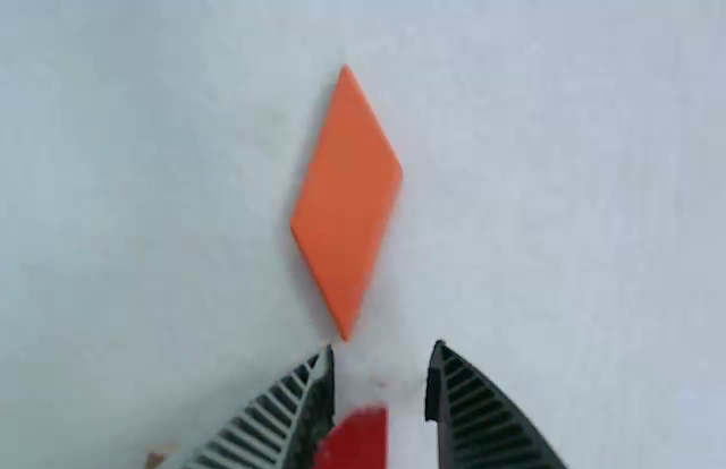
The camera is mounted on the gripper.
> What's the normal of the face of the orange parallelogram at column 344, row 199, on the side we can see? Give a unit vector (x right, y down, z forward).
(-0.06, -0.13, -0.99)
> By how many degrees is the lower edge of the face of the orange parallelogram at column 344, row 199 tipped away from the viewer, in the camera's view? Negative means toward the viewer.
-12
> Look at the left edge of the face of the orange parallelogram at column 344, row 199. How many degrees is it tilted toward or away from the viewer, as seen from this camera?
Away from the viewer by 6°.
